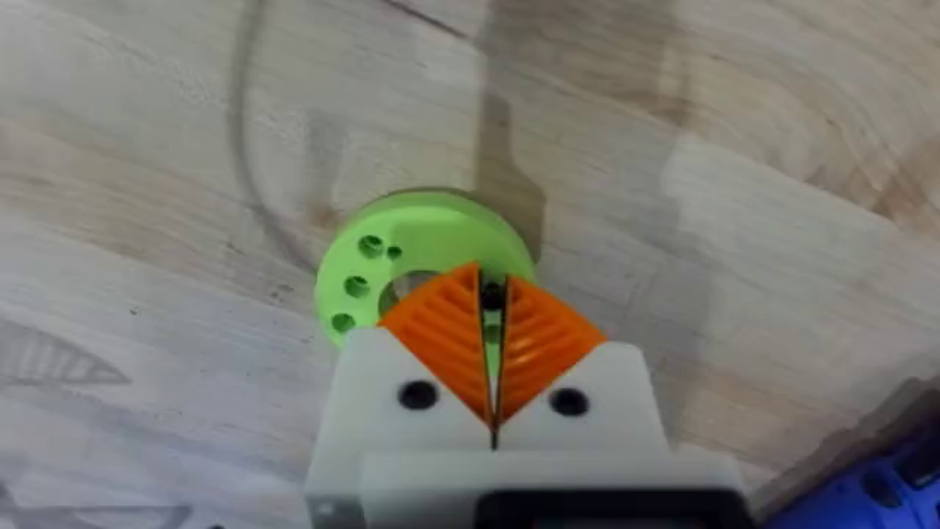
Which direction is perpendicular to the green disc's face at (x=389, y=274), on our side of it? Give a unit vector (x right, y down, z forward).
(-0.06, 0.46, -0.89)
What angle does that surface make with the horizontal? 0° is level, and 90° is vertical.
3 degrees
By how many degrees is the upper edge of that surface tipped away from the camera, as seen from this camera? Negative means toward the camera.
-29
